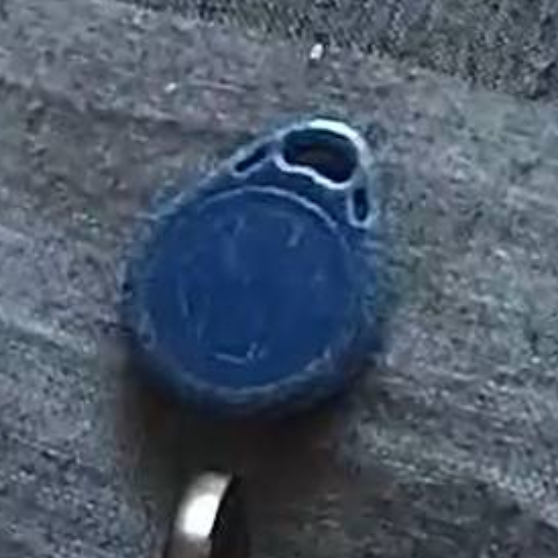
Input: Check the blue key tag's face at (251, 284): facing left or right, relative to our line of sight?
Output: Left
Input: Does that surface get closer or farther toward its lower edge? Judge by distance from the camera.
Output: Closer
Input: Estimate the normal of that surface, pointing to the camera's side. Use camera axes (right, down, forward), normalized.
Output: (-0.18, -0.40, -0.90)
